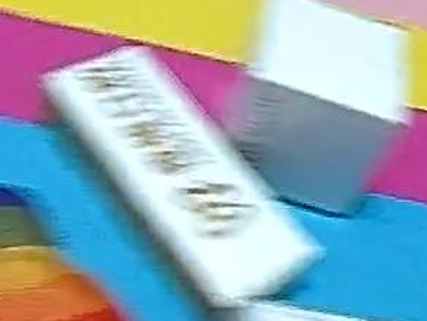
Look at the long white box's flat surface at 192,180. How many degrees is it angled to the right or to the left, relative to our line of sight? Right by 18 deg.
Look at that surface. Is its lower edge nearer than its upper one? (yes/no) Yes.
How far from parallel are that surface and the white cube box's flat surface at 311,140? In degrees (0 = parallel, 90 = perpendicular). 85 deg.
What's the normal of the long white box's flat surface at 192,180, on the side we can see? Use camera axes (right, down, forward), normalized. x=0.26, y=-0.61, z=-0.74
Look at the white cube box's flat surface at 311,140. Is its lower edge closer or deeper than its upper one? Deeper.
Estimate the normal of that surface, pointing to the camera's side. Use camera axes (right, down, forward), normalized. x=-0.10, y=0.68, z=-0.72
